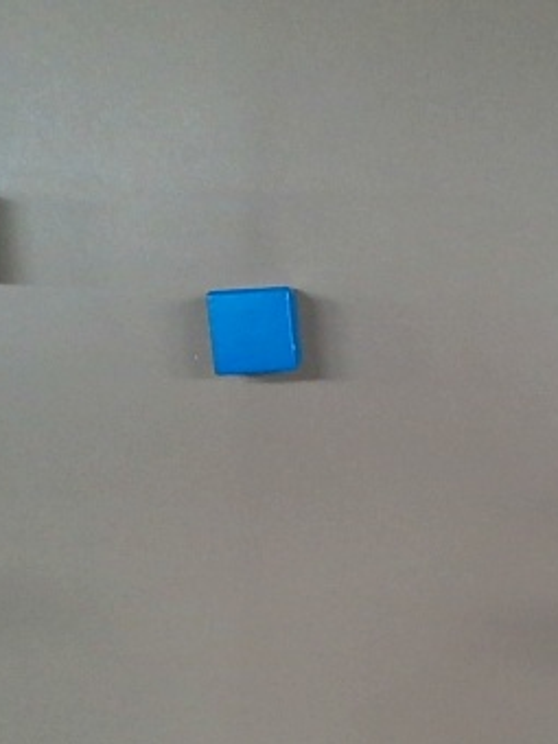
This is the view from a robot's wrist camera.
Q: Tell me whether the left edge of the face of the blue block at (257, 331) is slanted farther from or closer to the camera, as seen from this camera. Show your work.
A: Normal (right, down, forward): (-0.15, 0.11, -0.98)
Result: farther
